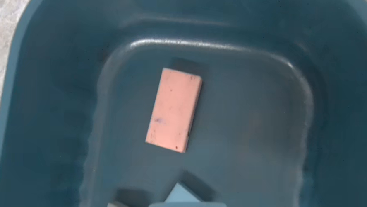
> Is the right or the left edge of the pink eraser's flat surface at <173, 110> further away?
Left.
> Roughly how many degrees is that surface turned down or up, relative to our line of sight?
Up by 7°.
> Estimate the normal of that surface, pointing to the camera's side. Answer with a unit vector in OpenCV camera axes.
[-0.16, -0.14, -0.98]
